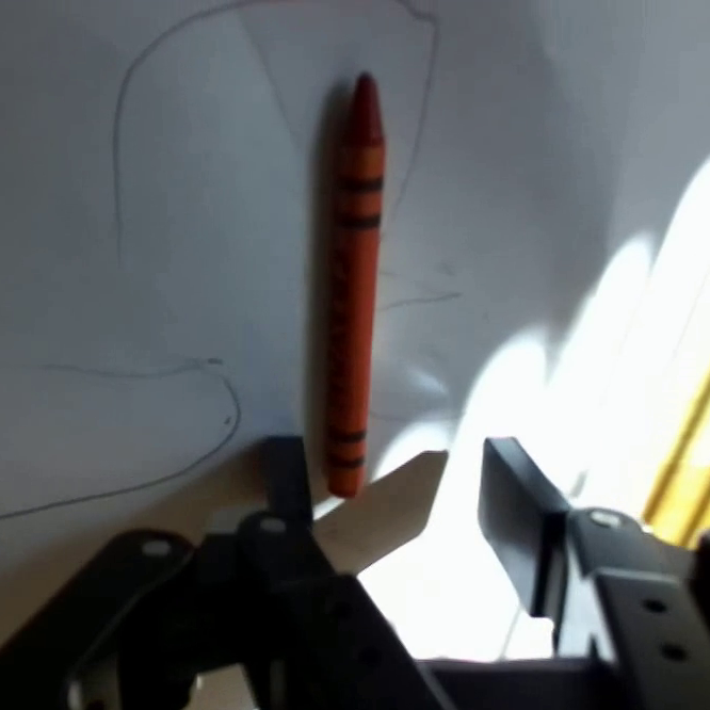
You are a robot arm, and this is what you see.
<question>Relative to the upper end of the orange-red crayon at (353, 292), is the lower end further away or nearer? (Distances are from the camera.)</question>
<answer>Further away.</answer>
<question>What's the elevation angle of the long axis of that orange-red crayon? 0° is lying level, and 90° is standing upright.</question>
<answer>0 degrees.</answer>
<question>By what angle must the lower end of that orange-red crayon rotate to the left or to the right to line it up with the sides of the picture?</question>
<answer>Turn it to the right by 3 degrees.</answer>
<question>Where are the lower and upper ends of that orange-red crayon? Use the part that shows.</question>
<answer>(342, 497) and (365, 74)</answer>
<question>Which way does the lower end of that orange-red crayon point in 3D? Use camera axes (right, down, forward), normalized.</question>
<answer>[-0.05, 0.90, 0.44]</answer>
